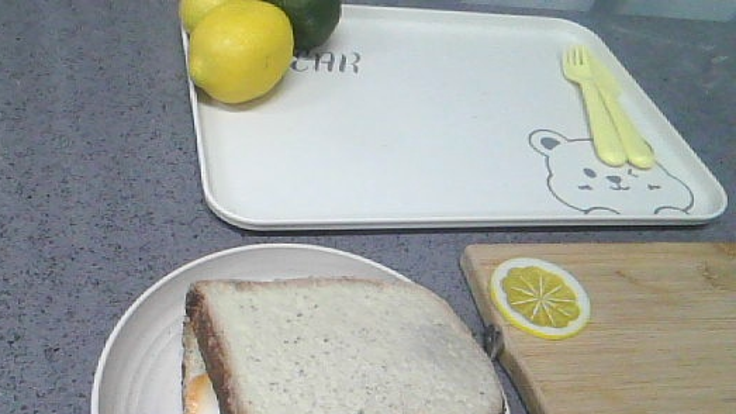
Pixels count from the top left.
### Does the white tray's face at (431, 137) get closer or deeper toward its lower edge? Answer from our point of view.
closer

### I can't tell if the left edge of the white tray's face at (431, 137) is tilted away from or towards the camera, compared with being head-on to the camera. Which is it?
towards

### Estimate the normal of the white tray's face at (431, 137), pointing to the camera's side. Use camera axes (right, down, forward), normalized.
[0.22, -0.73, -0.65]

